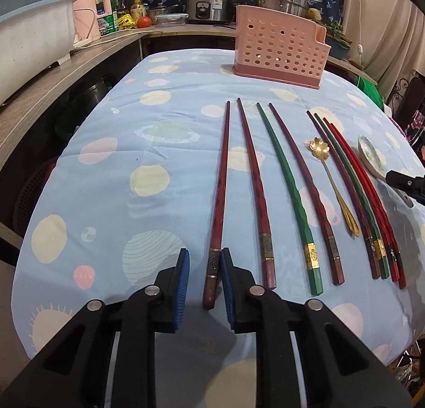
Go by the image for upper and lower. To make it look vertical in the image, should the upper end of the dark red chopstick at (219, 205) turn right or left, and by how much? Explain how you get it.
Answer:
Ends: upper (228, 101); lower (207, 309)
Result: Turn it 6 degrees left.
